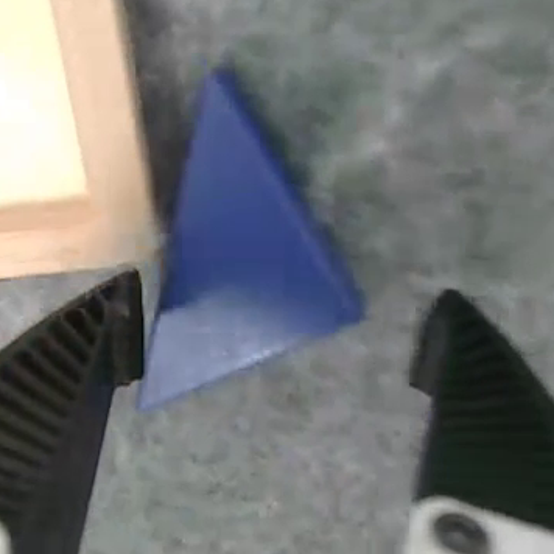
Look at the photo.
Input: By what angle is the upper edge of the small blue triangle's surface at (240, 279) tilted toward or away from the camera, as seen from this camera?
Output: 31 degrees toward
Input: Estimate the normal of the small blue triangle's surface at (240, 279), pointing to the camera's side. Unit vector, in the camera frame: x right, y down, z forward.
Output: [0.02, 0.51, -0.86]
